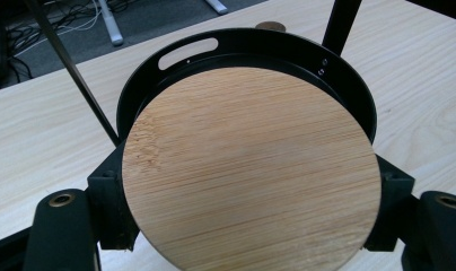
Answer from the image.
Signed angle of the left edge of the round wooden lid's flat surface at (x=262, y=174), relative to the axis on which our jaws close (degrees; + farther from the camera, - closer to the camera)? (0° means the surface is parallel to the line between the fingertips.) -1
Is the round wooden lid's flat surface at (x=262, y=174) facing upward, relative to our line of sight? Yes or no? yes
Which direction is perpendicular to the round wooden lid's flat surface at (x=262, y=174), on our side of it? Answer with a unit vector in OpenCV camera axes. (0.05, -0.48, -0.87)
